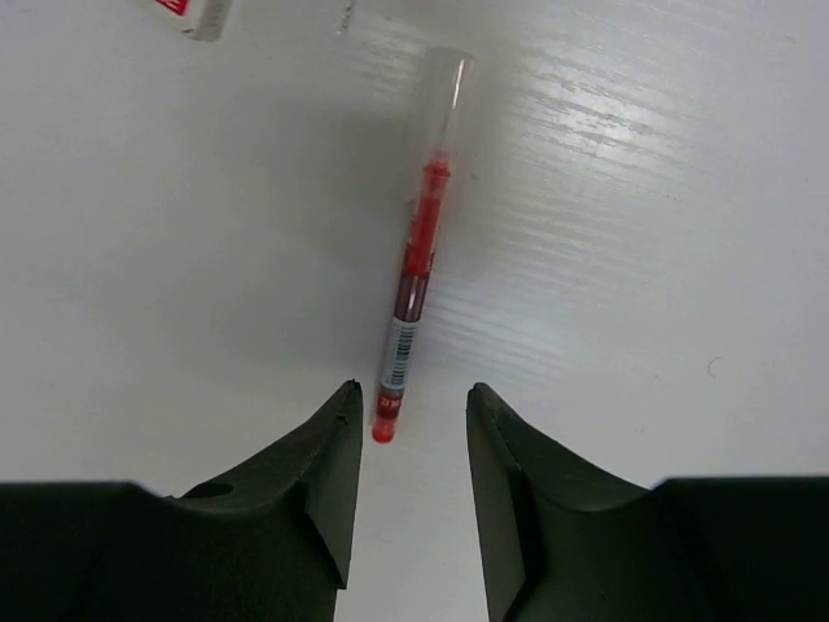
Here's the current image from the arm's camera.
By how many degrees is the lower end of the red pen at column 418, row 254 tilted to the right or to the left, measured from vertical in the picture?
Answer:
left by 11°
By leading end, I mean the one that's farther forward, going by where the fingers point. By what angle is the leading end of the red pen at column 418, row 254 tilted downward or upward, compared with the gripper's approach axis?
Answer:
up by 66°
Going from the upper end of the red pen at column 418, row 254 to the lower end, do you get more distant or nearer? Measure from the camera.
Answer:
more distant
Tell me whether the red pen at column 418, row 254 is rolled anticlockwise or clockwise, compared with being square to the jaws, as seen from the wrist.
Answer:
clockwise
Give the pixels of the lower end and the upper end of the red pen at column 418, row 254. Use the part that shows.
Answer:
column 382, row 443 and column 456, row 50
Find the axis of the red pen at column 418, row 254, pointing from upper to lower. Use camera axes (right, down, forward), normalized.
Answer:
(-0.18, 0.89, 0.41)
